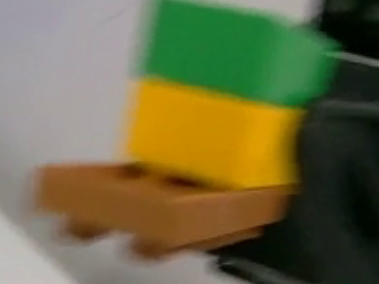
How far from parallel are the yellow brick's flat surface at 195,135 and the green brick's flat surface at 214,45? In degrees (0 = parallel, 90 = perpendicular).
1 deg
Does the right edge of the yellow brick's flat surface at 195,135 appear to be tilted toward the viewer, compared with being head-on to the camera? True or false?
true
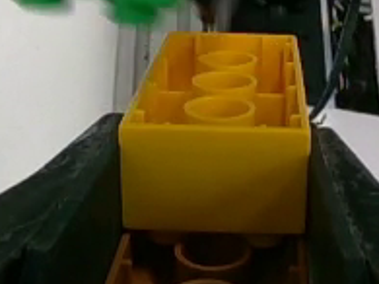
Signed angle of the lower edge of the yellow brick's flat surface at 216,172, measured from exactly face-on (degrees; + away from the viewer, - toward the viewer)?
20
